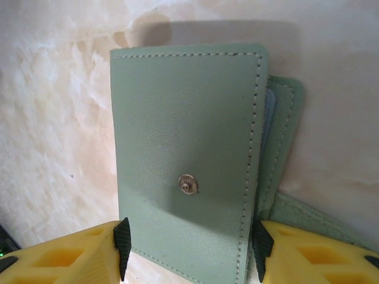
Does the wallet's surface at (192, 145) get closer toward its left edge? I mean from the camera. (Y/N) N
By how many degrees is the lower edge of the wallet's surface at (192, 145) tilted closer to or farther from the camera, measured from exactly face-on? farther from the camera by 18°
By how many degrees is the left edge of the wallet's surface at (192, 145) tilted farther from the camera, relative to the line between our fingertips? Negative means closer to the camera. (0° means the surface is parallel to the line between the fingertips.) 31
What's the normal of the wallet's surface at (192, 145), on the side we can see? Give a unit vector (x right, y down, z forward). [-0.51, 0.26, -0.82]
